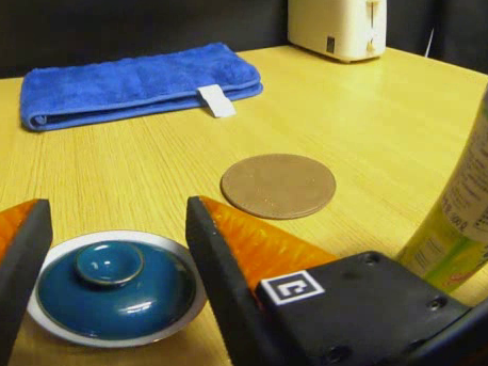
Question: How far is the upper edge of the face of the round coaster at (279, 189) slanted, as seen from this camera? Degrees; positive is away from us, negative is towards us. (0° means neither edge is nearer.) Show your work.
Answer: Normal (right, down, forward): (0.05, -0.78, -0.62)
Result: 51

